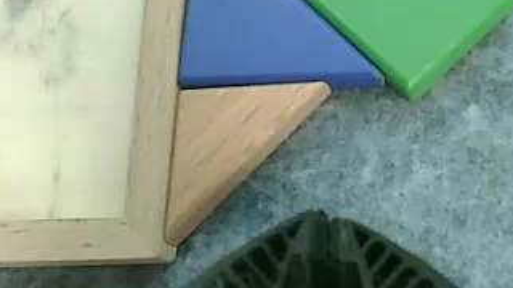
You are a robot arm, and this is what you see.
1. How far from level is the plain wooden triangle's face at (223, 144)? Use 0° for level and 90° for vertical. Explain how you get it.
Normal (right, down, forward): (-0.29, -0.26, -0.92)
Up: (-0.28, -0.28, -0.92)
Result: 2°
